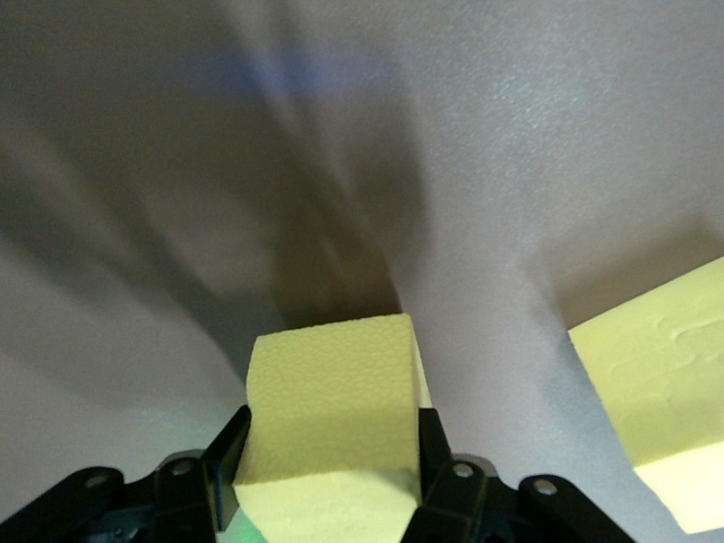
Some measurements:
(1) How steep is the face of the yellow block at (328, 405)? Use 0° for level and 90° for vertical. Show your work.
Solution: Normal (right, down, forward): [-0.22, -0.72, -0.66]
Up: [-0.01, 0.60, -0.80]
Result: 84°
